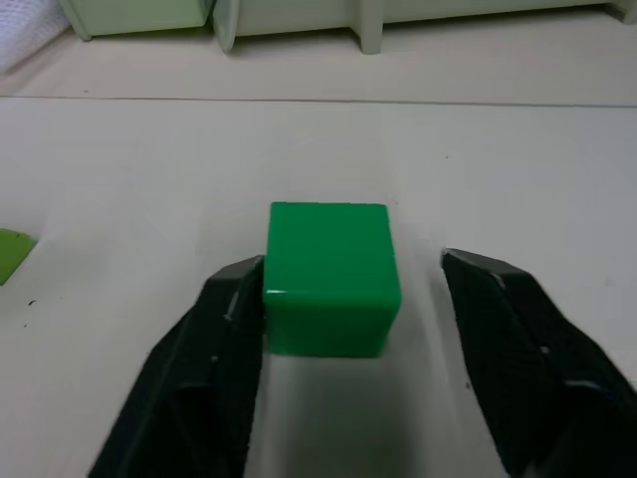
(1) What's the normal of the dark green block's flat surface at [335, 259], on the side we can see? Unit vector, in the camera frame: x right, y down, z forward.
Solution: [0.01, -0.63, -0.78]
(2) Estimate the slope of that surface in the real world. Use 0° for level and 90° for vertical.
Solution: 3°
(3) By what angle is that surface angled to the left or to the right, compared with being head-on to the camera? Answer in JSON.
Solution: {"direction": "right", "degrees": 3}
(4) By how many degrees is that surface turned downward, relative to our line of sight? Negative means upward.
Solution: -36
